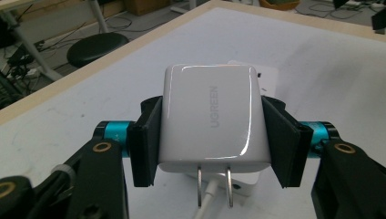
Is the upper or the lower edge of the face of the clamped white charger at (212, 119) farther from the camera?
upper
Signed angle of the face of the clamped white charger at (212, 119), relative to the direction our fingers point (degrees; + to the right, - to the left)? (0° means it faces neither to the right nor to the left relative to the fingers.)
-2
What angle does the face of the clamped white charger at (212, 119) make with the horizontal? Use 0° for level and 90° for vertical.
20°
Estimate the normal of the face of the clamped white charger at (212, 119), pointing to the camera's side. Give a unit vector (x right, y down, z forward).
(-0.02, -0.44, -0.90)
